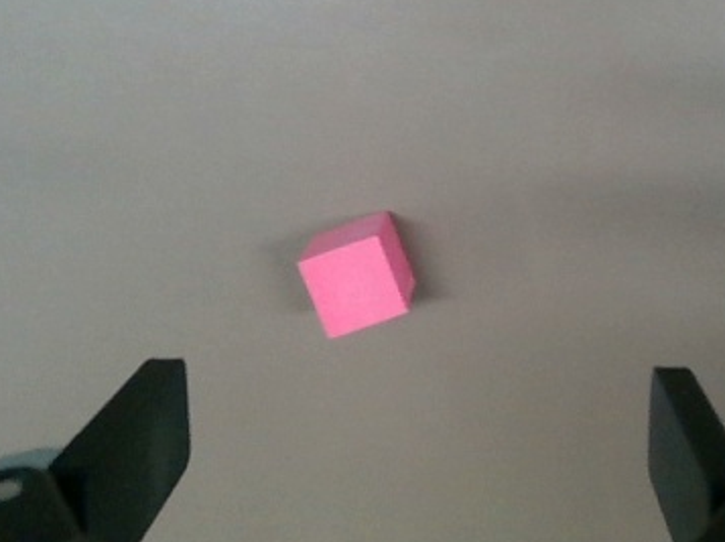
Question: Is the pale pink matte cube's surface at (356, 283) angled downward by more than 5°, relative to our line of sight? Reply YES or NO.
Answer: YES

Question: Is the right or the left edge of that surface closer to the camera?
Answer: right

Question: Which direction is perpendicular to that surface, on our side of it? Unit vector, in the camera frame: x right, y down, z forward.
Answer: (-0.16, 0.34, -0.93)

